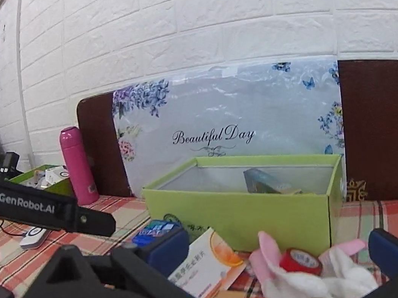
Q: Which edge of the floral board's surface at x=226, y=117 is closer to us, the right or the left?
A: The right edge.
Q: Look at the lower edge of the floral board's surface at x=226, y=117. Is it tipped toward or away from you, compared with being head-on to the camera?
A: Away from me.
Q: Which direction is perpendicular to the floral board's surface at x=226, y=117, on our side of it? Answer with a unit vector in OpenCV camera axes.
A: x=-0.47, y=0.24, z=-0.85
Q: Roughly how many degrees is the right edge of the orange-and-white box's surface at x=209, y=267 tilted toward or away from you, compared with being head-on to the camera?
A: 29 degrees away from me.
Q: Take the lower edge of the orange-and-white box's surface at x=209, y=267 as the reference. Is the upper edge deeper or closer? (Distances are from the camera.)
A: Deeper.
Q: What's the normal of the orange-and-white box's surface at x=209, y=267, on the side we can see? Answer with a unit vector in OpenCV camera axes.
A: x=0.45, y=-0.65, z=-0.61
